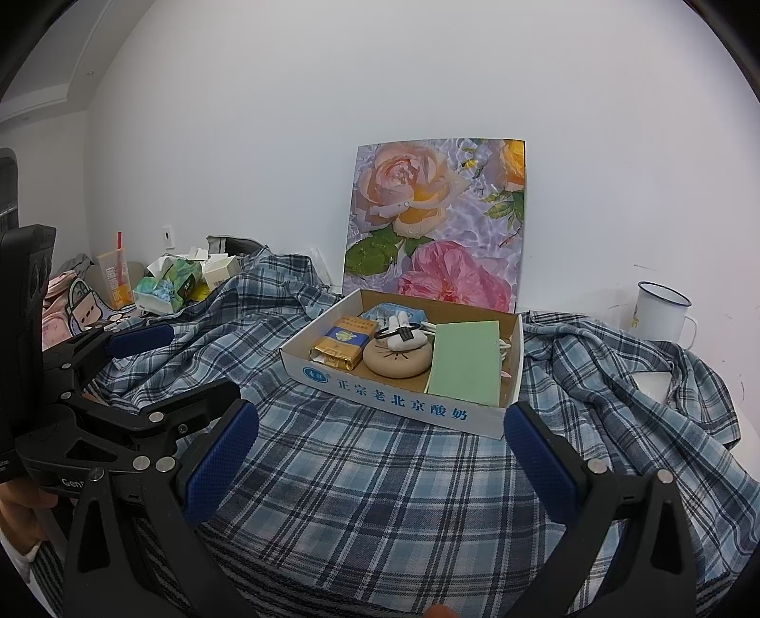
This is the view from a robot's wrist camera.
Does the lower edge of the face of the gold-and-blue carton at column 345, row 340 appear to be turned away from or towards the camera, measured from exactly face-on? towards the camera
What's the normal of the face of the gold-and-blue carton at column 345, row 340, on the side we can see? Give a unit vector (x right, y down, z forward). x=0.01, y=-0.86, z=-0.51
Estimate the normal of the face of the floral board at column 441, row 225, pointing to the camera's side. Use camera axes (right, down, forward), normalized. x=-0.45, y=0.07, z=-0.89
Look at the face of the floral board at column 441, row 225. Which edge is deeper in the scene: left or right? the left edge
